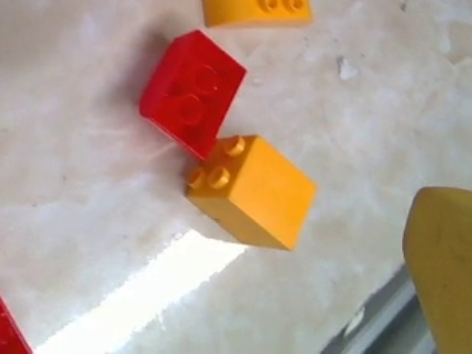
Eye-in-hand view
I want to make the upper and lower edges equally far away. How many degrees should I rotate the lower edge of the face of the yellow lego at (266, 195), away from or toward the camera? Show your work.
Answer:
Normal (right, down, forward): [0.59, 0.00, -0.81]
Result: turn it toward the camera by 1°
